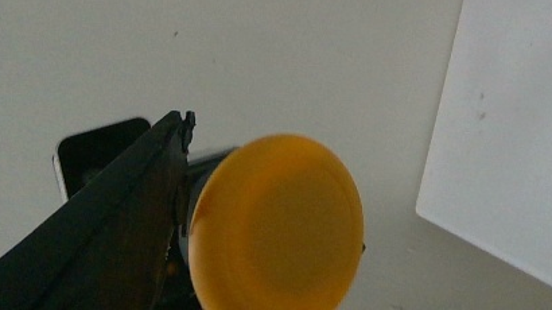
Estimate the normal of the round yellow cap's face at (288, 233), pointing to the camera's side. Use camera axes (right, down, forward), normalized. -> x=0.19, y=0.02, z=-0.98
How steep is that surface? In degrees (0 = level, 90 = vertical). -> 84°
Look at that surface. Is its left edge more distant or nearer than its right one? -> nearer
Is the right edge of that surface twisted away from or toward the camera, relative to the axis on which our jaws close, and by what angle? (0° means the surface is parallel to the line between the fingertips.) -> away by 17°
